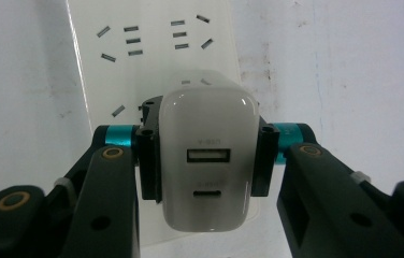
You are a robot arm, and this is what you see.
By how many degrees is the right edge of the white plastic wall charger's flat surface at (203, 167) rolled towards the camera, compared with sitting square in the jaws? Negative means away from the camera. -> 0
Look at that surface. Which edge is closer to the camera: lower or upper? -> the upper edge
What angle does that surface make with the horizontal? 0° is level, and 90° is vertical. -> 18°
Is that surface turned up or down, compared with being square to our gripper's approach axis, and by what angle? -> down by 1°
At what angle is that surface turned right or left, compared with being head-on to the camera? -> right by 6°
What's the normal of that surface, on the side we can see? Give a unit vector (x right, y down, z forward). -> [0.09, 0.33, -0.94]
